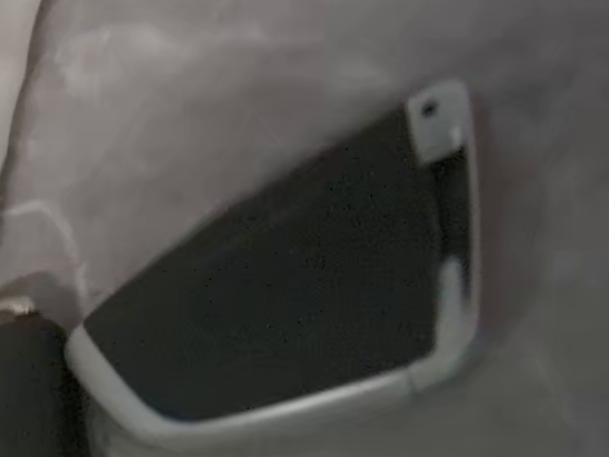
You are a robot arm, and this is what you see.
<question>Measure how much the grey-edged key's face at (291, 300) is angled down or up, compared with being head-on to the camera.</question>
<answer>Up by 8°</answer>
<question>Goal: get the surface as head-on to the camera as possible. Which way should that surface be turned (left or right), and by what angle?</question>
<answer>Turn it right by 19°</answer>
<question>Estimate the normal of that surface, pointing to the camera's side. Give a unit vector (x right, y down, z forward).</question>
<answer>[-0.32, -0.20, -0.93]</answer>
